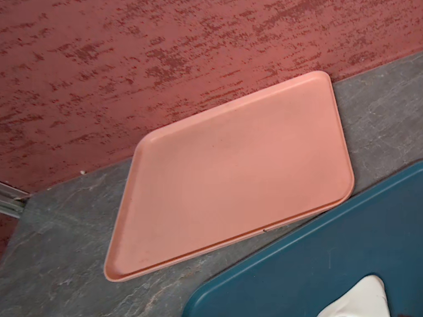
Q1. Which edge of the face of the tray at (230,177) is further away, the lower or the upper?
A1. upper

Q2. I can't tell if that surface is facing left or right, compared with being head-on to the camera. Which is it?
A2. left

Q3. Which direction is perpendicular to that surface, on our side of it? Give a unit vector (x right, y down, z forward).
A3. x=-0.59, y=-0.54, z=-0.61

